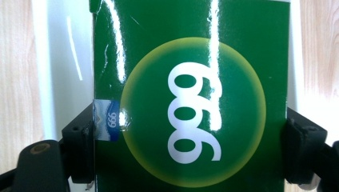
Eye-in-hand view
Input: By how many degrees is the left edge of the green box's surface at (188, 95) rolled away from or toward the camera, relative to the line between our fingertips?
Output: Toward by 1 degree
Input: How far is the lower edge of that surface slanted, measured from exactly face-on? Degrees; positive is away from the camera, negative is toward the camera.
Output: 4
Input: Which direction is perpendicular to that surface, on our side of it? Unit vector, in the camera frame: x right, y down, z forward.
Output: x=0.03, y=0.07, z=-1.00
